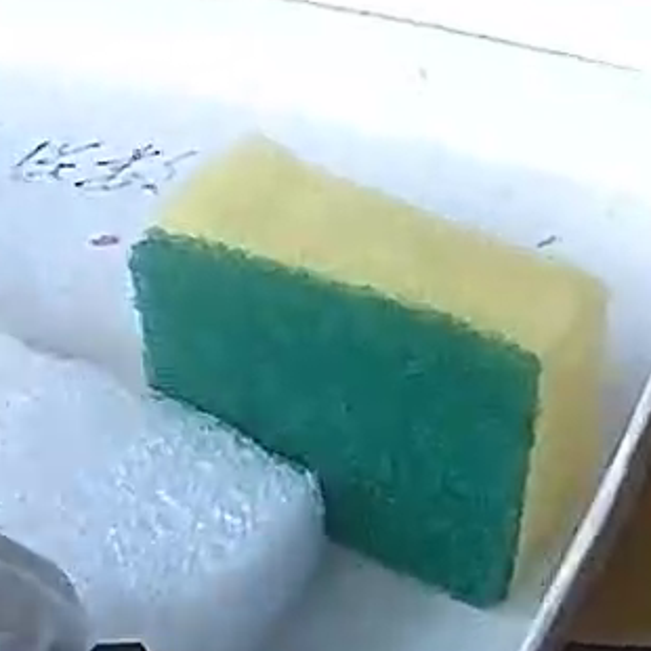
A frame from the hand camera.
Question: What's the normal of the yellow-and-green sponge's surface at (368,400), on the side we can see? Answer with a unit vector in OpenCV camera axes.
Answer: [-0.49, 0.44, -0.75]

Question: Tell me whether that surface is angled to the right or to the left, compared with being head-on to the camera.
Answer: To the left.

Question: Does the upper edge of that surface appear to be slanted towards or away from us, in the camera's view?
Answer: Towards us.

